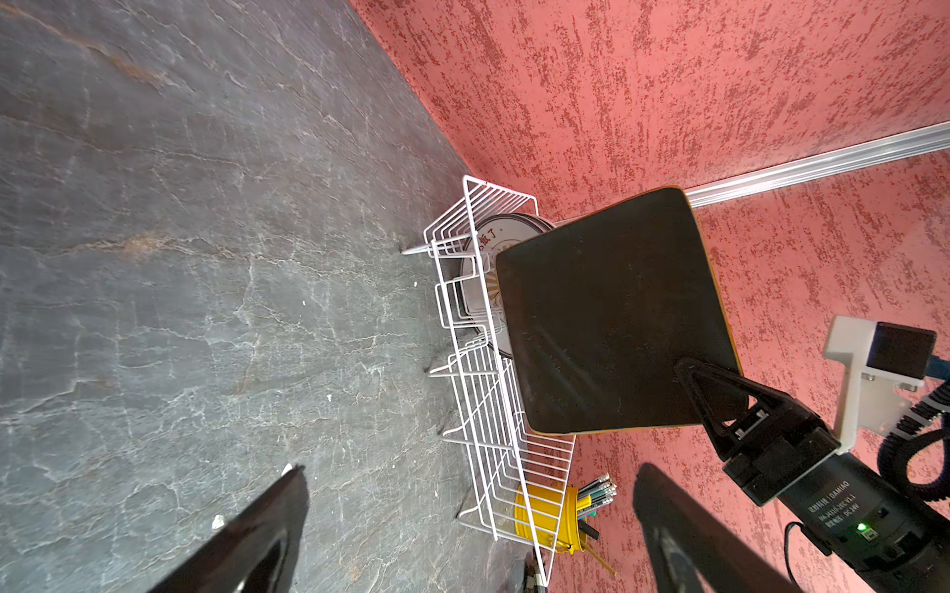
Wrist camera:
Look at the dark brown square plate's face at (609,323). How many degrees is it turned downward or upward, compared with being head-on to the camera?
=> 5 degrees downward
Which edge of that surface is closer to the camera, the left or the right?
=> the right edge
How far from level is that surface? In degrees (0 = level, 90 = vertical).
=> 81 degrees
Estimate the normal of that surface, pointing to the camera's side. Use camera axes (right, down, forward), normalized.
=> [-0.55, 0.01, -0.84]
